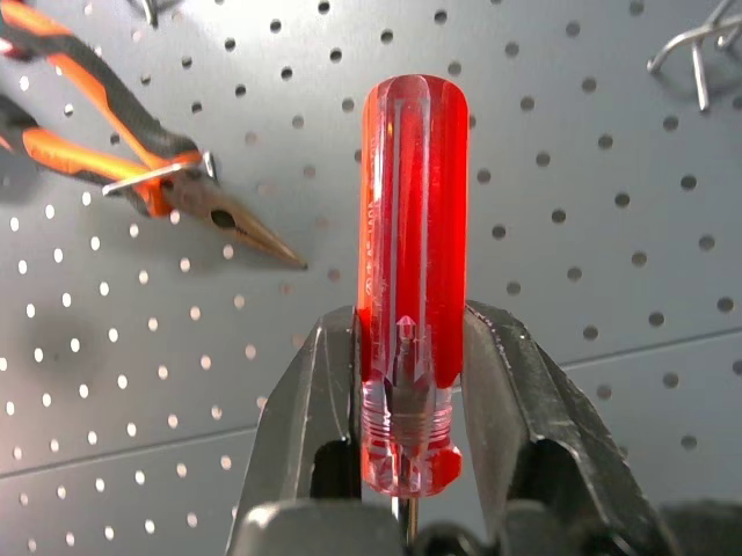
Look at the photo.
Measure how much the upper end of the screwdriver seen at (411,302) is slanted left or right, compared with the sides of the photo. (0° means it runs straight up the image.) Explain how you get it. Ends: upper (416,75); lower (404,540)
Result: Right by 1°
